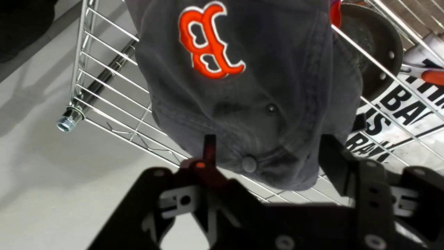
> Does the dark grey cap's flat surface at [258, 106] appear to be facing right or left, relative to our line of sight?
left
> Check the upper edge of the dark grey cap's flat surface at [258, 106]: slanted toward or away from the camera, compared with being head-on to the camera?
toward the camera
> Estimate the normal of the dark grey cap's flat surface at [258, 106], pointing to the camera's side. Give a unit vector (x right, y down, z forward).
[-0.38, 0.53, -0.76]
